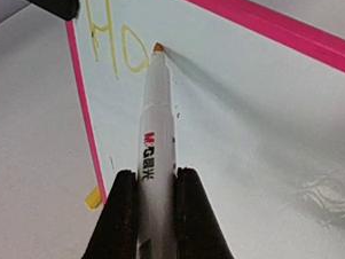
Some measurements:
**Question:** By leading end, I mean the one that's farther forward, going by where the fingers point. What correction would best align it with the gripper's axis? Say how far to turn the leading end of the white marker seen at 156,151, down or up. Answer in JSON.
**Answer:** {"turn": "up", "degrees": 5}

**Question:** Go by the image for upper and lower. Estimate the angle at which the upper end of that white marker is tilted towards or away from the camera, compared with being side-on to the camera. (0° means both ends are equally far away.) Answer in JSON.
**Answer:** {"direction": "away", "degrees": 49}

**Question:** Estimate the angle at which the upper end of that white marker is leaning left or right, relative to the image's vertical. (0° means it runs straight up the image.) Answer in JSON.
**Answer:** {"direction": "none", "degrees": 0}

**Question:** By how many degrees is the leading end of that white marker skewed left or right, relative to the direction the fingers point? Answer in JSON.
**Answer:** {"direction": "none", "degrees": 0}

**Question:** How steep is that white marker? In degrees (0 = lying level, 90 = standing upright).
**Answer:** 19 degrees

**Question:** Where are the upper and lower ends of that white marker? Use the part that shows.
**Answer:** 156,44 and 155,258

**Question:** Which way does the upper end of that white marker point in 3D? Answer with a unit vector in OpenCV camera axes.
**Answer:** [-0.03, -0.67, 0.74]

